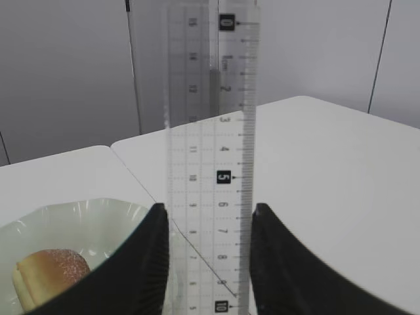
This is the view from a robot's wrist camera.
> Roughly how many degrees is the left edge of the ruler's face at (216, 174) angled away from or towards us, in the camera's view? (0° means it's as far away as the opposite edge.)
2° towards
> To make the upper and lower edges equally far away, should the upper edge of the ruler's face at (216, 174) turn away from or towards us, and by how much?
turn it 16° away from us
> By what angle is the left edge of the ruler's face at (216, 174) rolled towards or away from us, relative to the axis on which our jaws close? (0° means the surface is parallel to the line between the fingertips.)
0°
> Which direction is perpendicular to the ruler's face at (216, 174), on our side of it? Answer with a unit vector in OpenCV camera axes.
x=0.02, y=0.22, z=-0.97
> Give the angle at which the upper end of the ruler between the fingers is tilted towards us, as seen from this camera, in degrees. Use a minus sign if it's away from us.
15
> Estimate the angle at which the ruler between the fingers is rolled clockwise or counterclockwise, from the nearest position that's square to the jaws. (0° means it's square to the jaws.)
1° CW
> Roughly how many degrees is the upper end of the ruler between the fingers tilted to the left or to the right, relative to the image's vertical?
1° right
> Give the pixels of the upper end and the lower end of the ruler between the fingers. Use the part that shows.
(213, 0) and (209, 314)
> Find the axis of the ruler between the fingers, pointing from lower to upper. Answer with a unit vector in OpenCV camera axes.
x=0.01, y=-0.98, z=-0.22
